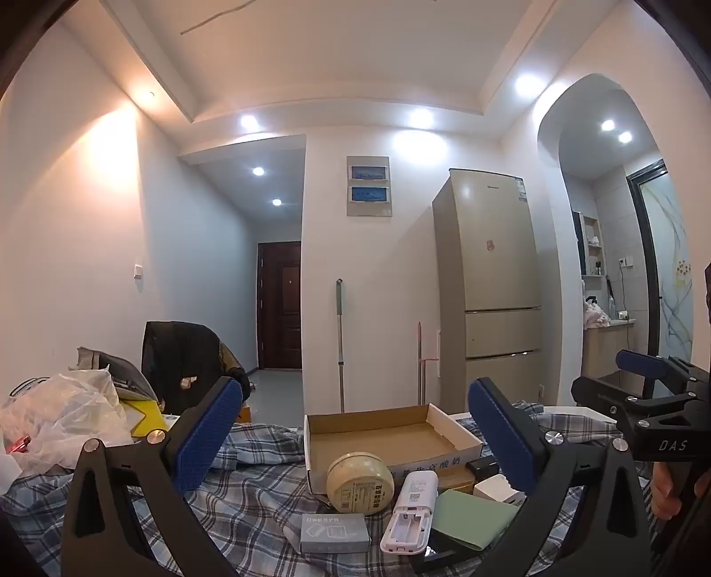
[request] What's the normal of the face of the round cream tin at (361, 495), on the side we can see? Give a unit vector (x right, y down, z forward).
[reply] x=0.16, y=-0.04, z=-0.99
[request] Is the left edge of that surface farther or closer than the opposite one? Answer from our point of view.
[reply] closer
